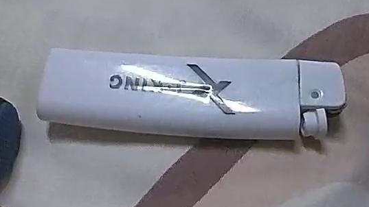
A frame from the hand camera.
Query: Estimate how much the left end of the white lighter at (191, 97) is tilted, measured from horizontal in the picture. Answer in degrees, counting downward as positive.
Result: -2
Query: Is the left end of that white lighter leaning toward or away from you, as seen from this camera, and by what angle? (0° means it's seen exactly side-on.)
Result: away by 6 degrees
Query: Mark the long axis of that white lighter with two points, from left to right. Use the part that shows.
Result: (39, 86) and (344, 98)
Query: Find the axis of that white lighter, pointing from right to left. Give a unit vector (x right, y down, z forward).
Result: [-0.99, -0.04, 0.12]
